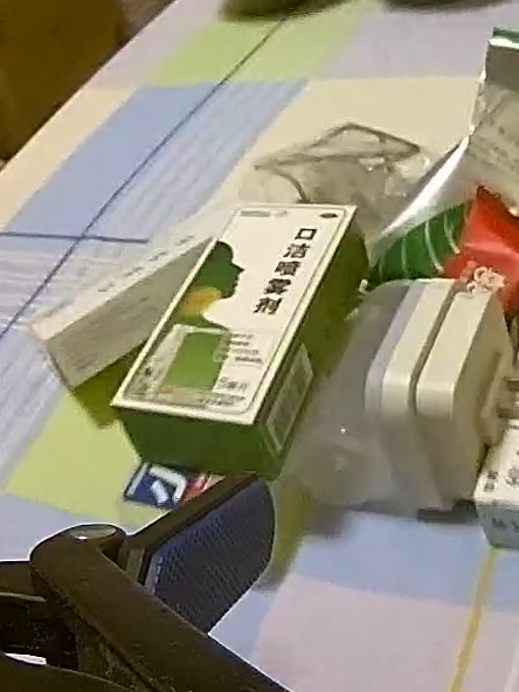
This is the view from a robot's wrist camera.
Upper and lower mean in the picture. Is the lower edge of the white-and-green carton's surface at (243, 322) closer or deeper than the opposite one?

closer

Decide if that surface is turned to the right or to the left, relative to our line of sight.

to the left

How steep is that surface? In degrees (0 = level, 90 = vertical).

3°

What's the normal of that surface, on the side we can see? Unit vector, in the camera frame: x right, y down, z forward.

[-0.27, -0.71, -0.65]

